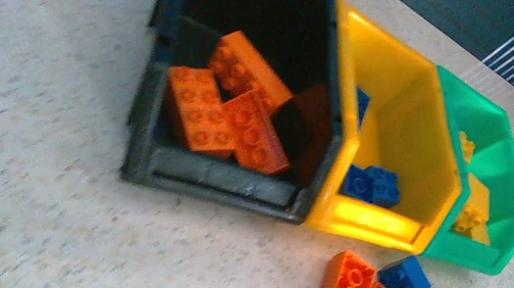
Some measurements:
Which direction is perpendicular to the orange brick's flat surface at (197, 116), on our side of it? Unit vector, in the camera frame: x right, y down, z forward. [0.44, -0.48, -0.76]
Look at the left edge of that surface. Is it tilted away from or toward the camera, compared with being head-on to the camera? Toward the camera.
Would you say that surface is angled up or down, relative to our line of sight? Up.
